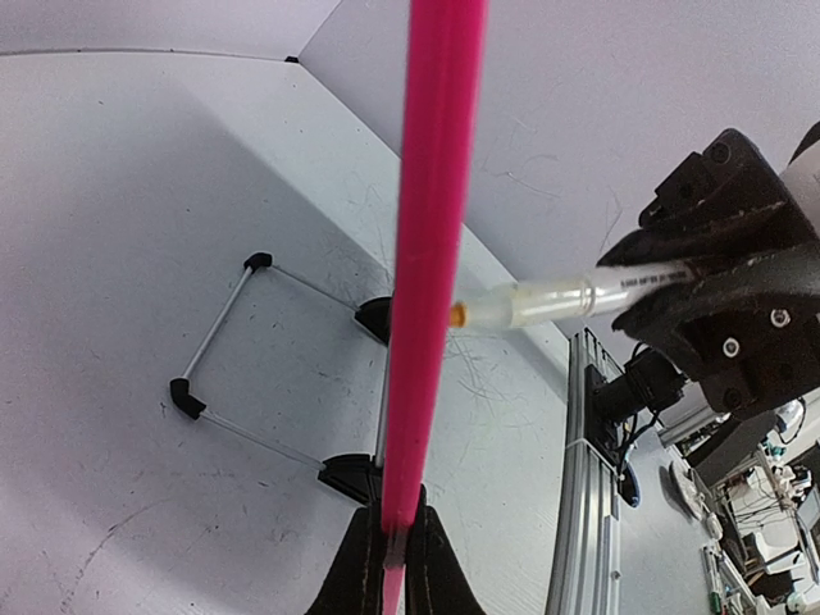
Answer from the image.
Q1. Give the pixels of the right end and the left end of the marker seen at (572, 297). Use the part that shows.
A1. (693, 268) and (450, 323)

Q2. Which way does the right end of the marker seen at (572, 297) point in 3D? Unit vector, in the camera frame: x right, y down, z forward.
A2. x=0.92, y=-0.17, z=0.35

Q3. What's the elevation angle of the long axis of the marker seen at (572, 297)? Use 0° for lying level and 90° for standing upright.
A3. 30°.

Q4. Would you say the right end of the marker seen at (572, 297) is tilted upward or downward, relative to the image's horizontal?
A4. Up.

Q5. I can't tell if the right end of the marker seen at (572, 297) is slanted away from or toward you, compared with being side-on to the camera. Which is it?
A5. Away.

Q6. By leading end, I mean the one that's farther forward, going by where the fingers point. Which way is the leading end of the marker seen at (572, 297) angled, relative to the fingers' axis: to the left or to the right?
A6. Right.

